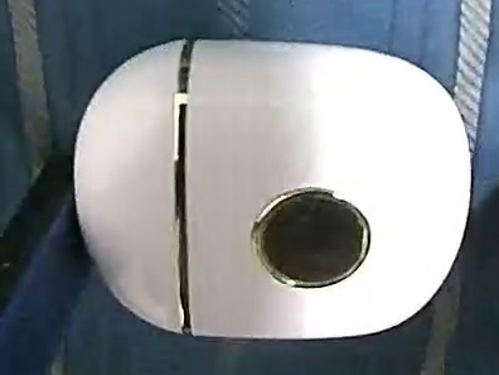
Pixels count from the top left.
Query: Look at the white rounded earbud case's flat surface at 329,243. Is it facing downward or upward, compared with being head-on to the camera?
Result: Down
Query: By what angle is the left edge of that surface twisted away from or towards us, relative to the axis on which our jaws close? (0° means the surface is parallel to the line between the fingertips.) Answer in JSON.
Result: {"direction": "towards", "degrees": 3}
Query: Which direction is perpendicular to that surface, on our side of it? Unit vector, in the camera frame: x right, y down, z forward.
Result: x=-0.01, y=0.44, z=-0.90
